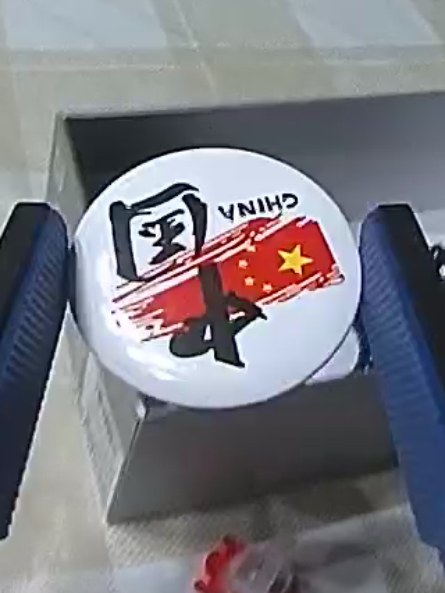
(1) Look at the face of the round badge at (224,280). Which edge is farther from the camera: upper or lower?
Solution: upper
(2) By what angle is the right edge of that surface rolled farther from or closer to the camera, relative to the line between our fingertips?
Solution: closer by 1°
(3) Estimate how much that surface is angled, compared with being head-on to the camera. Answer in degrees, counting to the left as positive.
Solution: 0
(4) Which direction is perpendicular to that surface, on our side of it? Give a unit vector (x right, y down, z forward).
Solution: x=0.00, y=-0.42, z=-0.91
